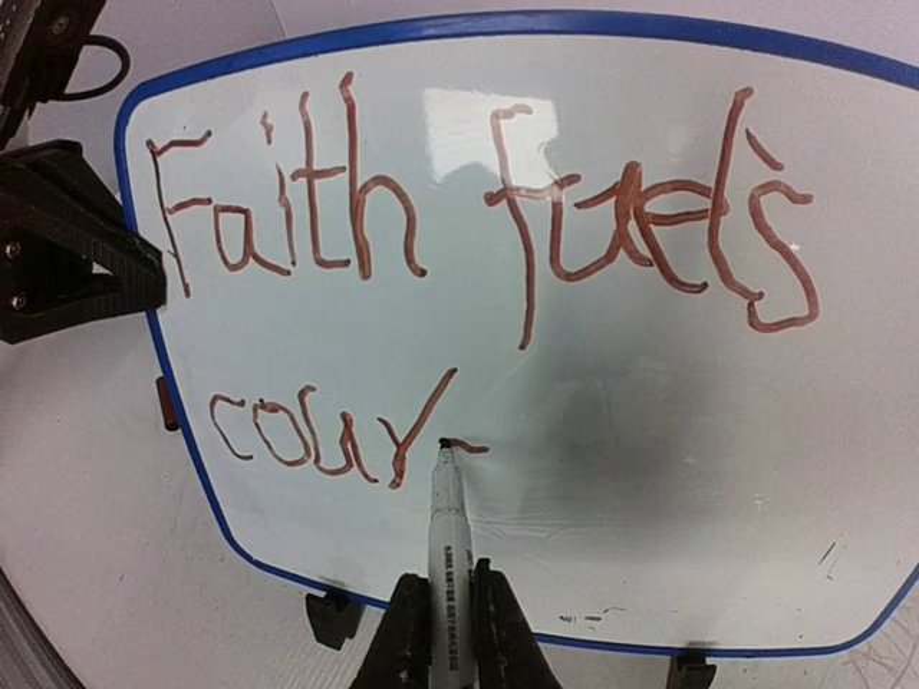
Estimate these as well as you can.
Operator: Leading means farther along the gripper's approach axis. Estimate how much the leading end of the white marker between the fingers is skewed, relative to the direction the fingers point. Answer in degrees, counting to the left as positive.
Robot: 2
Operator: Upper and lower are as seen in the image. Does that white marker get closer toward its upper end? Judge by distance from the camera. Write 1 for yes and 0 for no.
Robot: 0
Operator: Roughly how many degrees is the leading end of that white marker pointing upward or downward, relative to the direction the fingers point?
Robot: 4° downward
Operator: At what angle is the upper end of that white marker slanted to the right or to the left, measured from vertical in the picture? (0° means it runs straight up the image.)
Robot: 3° to the left
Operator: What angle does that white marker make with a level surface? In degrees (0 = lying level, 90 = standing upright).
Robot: 34°
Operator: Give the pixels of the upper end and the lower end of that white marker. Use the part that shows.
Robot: (444, 441) and (456, 688)
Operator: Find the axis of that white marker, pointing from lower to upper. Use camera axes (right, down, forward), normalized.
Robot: [-0.05, -0.38, 0.93]
